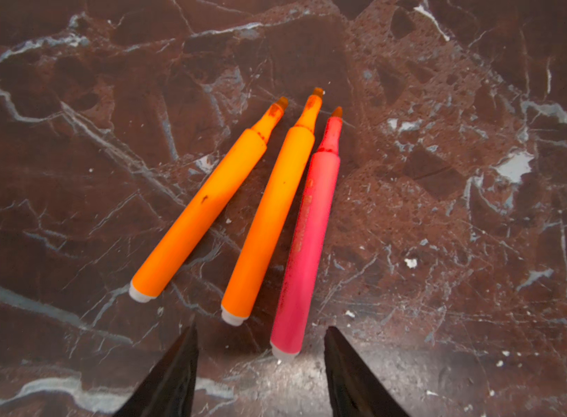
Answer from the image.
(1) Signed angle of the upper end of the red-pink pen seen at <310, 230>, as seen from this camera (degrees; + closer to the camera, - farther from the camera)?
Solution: -3
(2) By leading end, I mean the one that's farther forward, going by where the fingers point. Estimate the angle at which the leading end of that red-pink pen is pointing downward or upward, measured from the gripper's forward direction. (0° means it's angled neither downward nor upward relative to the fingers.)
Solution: up by 59°
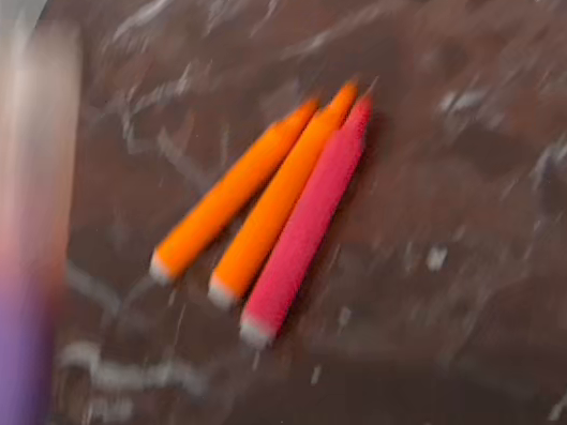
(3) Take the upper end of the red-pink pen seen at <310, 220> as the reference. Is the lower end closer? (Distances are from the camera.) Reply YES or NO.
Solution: YES
